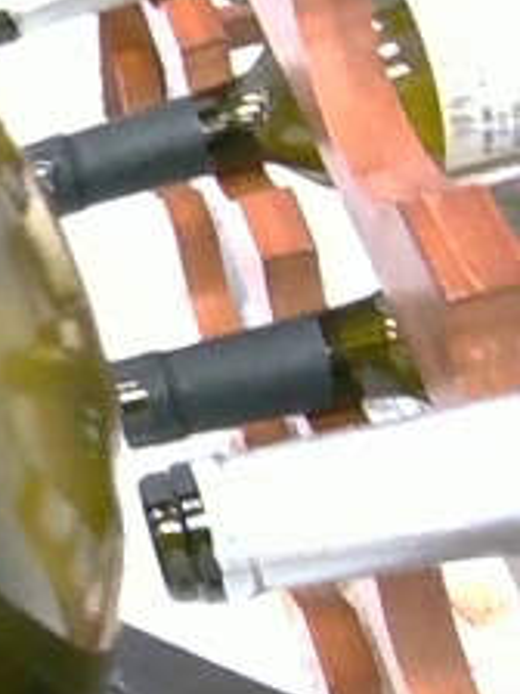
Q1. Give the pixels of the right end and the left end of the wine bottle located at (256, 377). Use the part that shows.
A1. (410, 345) and (117, 406)

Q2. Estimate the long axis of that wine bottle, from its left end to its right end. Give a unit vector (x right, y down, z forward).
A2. [0.97, -0.23, 0.09]

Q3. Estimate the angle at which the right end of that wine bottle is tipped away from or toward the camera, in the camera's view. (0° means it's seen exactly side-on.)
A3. 5 degrees away

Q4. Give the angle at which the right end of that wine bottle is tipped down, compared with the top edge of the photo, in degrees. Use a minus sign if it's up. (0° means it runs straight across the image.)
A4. -12

